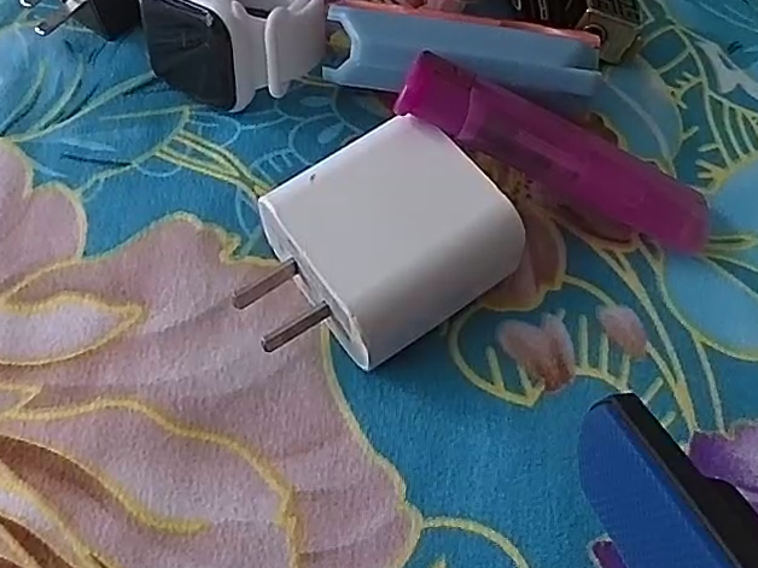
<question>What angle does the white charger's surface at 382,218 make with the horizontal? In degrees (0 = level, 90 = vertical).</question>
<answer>4 degrees</answer>
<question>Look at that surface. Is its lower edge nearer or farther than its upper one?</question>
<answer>nearer</answer>
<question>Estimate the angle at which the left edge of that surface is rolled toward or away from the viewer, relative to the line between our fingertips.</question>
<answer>away from the viewer by 9 degrees</answer>
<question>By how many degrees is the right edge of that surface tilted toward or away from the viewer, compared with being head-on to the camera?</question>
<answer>toward the viewer by 1 degree</answer>
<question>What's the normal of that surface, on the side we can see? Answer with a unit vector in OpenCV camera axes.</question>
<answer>x=-0.01, y=-0.41, z=-0.91</answer>
